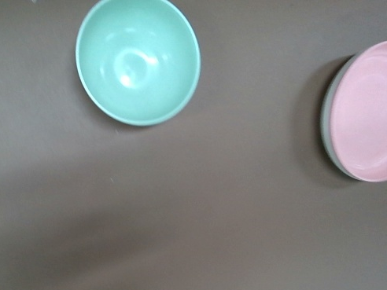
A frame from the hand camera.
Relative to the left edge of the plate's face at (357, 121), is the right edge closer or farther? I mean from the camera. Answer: Farther
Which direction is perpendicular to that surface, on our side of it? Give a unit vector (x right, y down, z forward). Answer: x=0.43, y=0.01, z=-0.90
